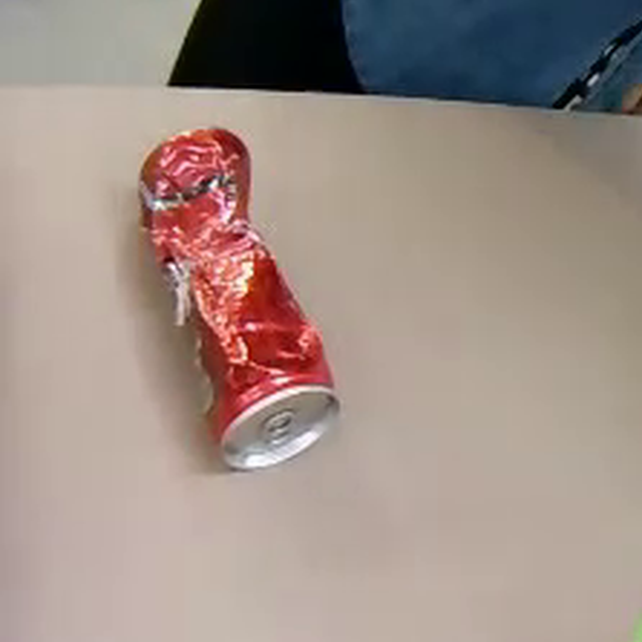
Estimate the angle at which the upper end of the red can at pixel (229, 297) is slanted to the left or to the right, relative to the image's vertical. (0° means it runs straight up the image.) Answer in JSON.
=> {"direction": "left", "degrees": 21}
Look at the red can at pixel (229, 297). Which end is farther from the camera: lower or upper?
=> the upper end
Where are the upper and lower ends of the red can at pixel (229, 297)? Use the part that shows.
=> (174, 136) and (295, 455)
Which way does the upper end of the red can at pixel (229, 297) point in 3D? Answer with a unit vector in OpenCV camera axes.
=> (-0.38, -0.82, 0.43)
